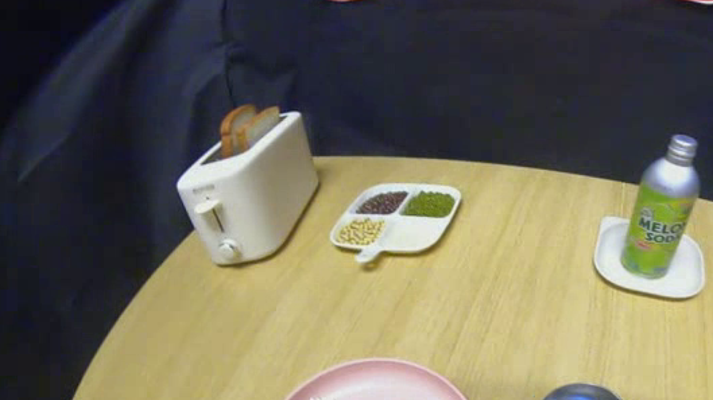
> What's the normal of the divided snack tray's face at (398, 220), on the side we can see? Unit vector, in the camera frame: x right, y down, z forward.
x=-0.22, y=-0.82, z=-0.52
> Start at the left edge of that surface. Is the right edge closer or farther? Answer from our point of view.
closer
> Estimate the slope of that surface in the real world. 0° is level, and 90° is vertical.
1°
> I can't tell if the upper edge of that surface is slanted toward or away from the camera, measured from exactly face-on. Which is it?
away
